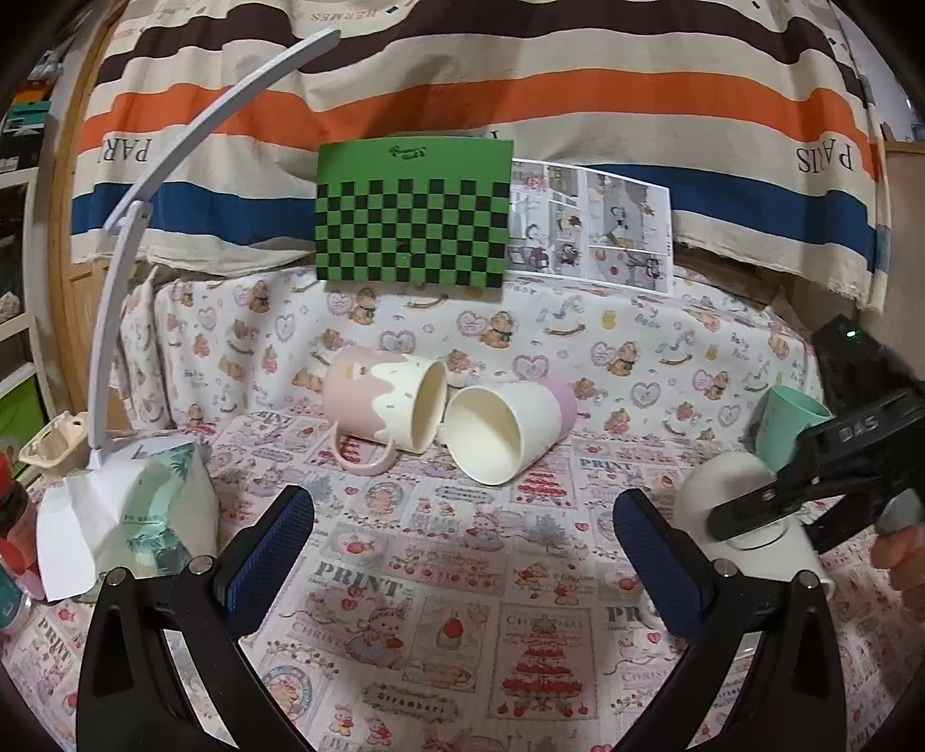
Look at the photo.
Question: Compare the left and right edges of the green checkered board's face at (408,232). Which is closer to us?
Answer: The right edge

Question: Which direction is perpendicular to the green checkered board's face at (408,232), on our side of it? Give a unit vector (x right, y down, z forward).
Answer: (-0.09, 0.43, -0.90)

